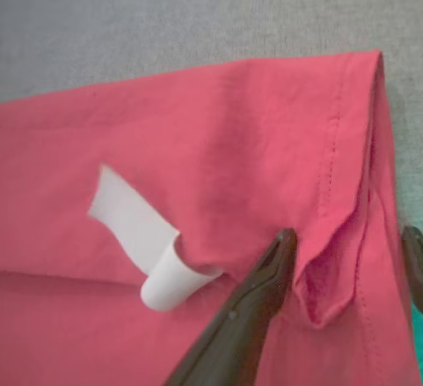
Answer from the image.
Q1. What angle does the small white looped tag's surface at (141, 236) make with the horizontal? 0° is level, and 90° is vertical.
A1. 14 degrees

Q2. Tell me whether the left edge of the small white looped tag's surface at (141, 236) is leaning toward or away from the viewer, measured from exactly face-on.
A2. away

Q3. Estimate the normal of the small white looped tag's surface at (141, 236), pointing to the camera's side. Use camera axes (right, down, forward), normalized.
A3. [-0.65, -0.15, -0.74]

